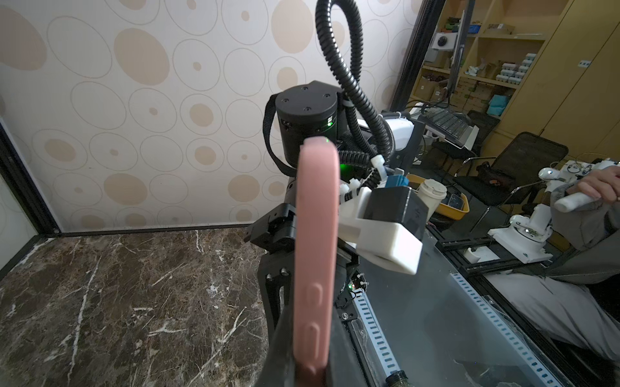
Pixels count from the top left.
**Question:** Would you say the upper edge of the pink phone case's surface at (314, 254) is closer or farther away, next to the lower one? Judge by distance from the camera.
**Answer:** closer

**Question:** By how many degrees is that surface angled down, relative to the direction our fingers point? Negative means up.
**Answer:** -15

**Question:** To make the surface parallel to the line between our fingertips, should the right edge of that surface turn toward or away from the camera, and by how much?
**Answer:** turn it 3° away from the camera

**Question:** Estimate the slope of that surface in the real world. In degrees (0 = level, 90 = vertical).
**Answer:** 69°

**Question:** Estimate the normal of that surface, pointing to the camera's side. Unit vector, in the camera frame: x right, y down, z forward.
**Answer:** (-0.03, 0.20, -0.98)

